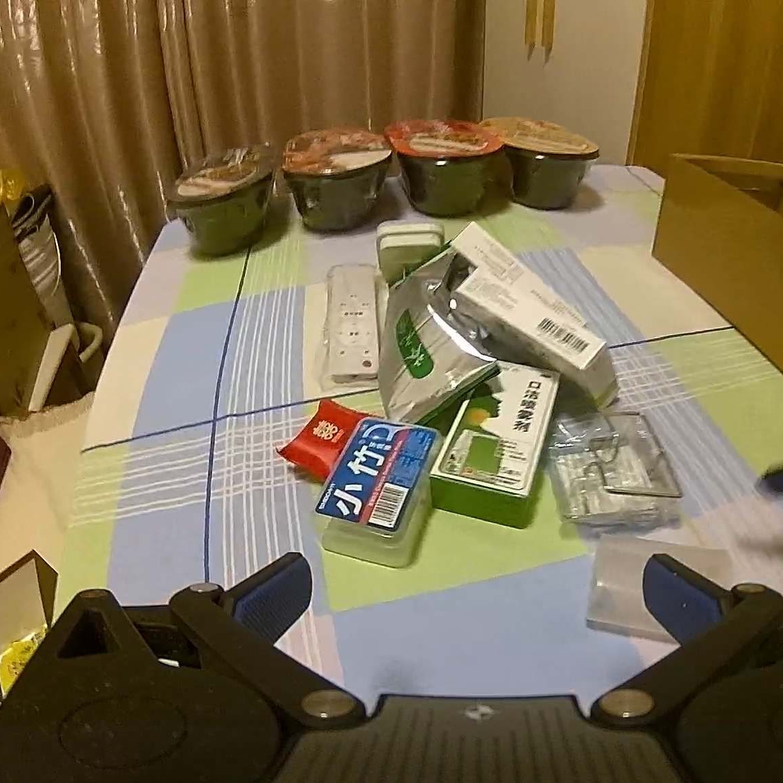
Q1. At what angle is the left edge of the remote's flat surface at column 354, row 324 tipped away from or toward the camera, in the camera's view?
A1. 1 degree toward.

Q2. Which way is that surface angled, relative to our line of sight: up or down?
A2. Up.

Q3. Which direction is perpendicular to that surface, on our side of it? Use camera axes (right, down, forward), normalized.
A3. (0.05, -0.67, -0.74)

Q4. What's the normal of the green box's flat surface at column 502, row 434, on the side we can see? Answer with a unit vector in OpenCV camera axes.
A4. (-0.09, -0.76, -0.64)

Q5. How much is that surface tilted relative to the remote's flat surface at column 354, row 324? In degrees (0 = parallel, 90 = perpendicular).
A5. 11 degrees.

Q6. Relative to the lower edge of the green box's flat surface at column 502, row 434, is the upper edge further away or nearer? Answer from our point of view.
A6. Further away.

